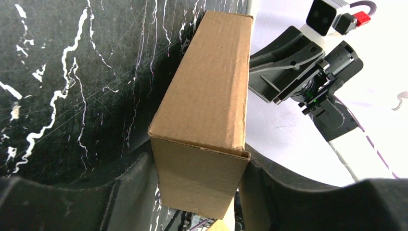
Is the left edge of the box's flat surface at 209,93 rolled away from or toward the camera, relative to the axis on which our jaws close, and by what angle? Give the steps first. Normal (right, down, forward): x=0.10, y=-0.67, z=-0.74
Line between the fingertips: x=1.00, y=0.00, z=0.02
Result: 5° toward
